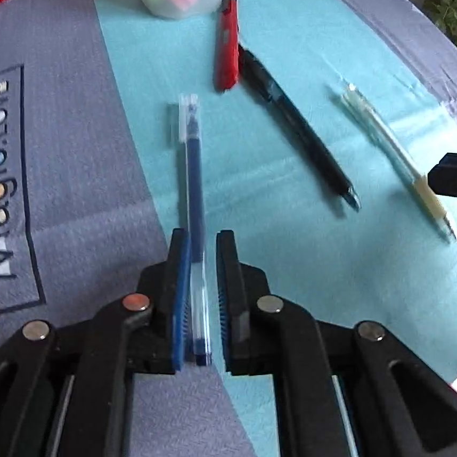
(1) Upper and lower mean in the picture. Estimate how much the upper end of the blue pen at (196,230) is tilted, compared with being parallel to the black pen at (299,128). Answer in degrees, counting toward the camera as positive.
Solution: -5
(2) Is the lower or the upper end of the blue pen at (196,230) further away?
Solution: upper
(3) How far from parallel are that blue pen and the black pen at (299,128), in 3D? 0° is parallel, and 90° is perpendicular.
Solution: 23°
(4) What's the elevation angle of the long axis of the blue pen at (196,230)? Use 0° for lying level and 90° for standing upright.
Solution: 1°
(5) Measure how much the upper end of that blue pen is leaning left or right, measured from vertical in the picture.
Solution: 3° left
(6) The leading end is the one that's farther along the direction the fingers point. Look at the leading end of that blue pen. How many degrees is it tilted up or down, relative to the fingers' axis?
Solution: 40° up
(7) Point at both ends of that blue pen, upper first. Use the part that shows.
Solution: (190,94) and (203,365)
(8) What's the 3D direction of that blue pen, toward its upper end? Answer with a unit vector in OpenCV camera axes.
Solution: x=-0.09, y=-0.93, z=0.36
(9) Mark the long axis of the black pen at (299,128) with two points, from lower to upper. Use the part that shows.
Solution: (358,210) and (236,49)
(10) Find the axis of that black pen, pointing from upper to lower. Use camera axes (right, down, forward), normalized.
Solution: x=0.47, y=0.85, z=-0.24
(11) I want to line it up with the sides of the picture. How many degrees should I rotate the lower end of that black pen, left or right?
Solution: turn it 37° left
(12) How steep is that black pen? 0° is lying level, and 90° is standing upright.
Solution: 0°
